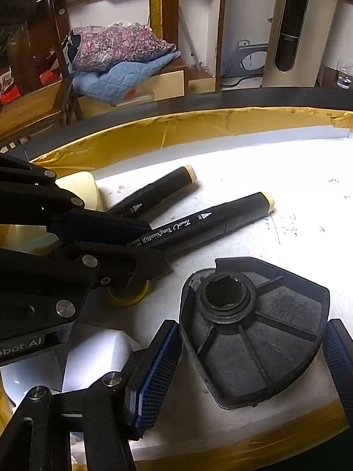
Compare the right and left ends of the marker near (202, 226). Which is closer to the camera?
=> The left end
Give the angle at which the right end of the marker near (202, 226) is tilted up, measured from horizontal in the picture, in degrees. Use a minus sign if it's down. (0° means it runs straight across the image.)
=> 20
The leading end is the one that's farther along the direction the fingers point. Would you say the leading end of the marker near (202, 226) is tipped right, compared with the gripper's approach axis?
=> Yes
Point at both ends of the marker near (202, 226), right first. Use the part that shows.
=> (274, 201) and (131, 252)
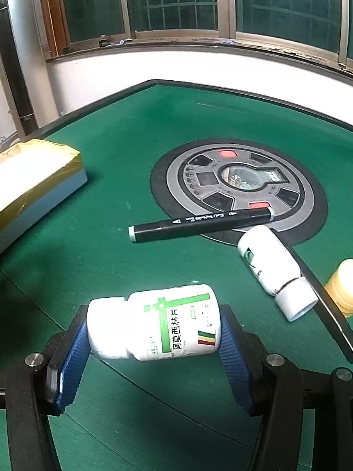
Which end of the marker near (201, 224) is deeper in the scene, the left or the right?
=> The right end
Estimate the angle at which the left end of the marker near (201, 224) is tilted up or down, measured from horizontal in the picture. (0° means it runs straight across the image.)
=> Down by 9 deg
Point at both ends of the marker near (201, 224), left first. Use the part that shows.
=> (129, 236) and (274, 213)
